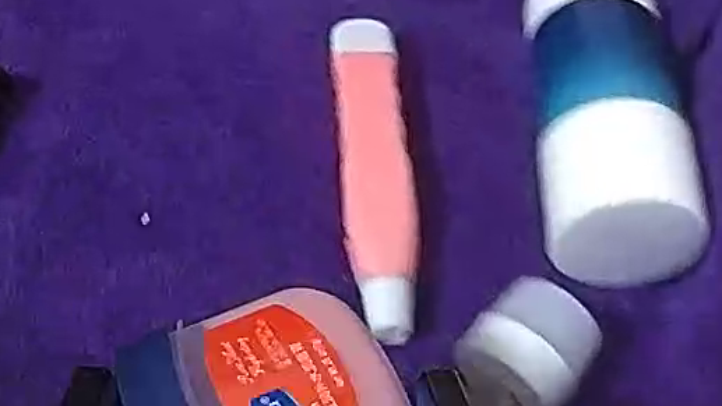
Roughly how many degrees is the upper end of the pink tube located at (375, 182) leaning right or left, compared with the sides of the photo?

6° left

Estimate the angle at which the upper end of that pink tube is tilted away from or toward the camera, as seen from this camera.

35° away

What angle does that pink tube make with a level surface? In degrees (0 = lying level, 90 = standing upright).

2°

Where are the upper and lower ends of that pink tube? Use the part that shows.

(357, 19) and (391, 345)

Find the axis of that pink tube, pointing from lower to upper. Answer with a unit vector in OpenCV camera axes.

x=-0.07, y=-0.84, z=0.53

